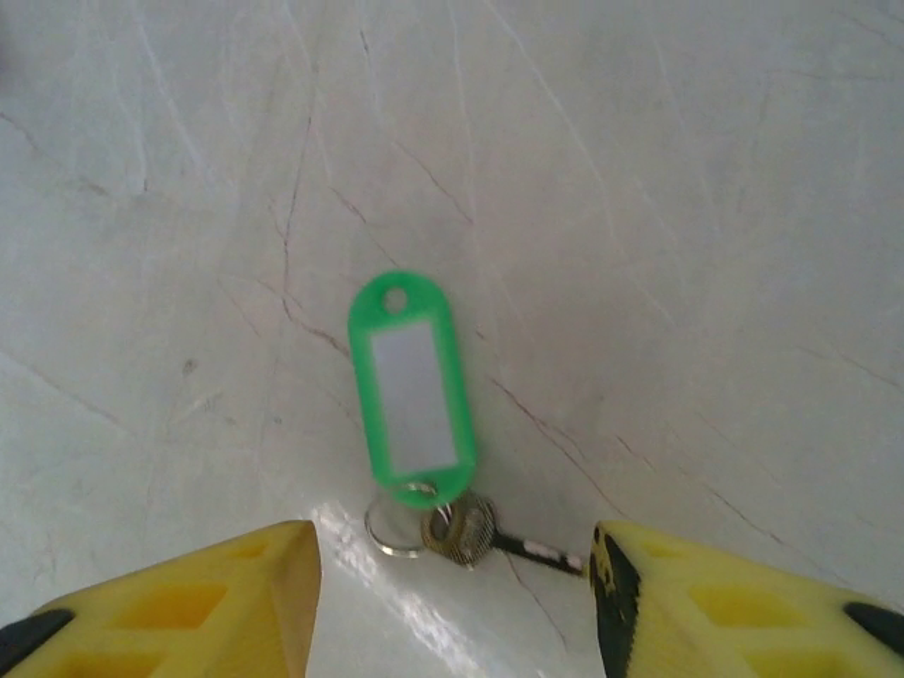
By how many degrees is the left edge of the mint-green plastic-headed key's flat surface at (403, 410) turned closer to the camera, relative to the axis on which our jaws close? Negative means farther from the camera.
-12

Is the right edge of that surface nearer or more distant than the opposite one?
nearer

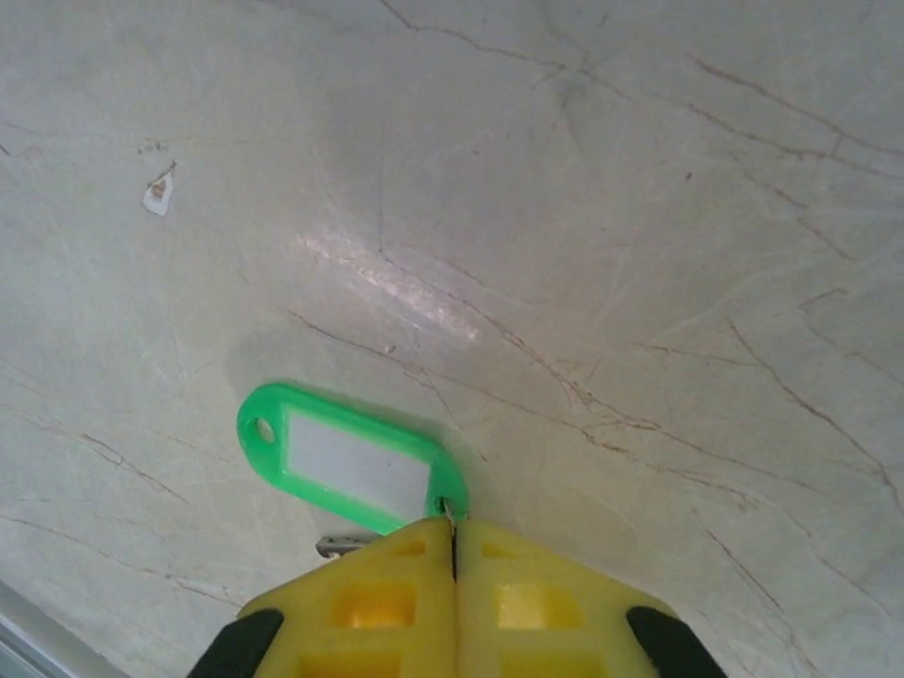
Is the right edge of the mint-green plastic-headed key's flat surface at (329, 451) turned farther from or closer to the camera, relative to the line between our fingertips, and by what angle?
21 deg closer

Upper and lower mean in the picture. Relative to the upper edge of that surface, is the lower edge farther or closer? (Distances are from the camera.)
farther

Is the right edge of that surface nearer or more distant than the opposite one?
nearer

